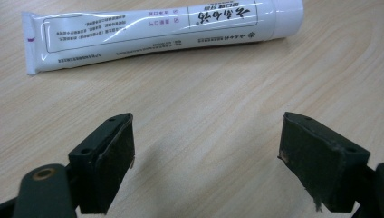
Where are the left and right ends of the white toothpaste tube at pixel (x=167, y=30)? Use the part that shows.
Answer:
(x=15, y=46) and (x=302, y=17)
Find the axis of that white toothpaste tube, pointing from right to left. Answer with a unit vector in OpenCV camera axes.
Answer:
(-1.00, 0.08, 0.06)
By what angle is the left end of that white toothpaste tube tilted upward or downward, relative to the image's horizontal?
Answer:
downward by 6°
